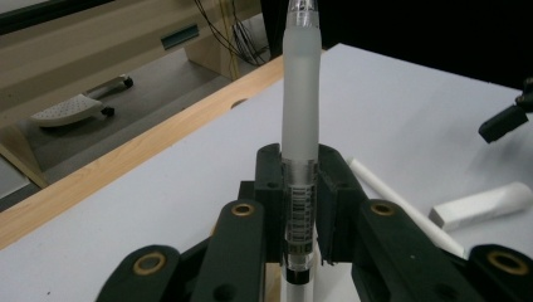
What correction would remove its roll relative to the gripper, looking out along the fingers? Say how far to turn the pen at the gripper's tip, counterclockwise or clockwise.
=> Turn it 1° CW
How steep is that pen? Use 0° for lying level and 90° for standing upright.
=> 53°
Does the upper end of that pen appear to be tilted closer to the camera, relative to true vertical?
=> No
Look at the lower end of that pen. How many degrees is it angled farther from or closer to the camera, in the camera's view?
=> 7° farther
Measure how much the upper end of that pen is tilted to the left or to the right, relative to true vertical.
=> 5° right
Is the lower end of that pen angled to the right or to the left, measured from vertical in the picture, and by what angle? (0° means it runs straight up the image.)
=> 0°
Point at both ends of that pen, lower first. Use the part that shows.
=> (299,285) and (300,0)
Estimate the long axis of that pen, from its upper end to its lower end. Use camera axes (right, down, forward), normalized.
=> x=0.01, y=0.99, z=0.12
